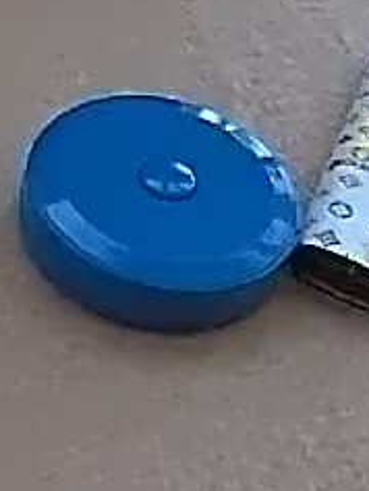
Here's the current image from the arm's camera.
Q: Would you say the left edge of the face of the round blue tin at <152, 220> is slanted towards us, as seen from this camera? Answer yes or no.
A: Yes
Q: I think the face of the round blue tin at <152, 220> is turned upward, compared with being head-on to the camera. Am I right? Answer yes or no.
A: Yes
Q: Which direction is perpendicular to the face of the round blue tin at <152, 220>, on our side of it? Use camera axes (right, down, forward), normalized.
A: (0.23, -0.65, -0.73)
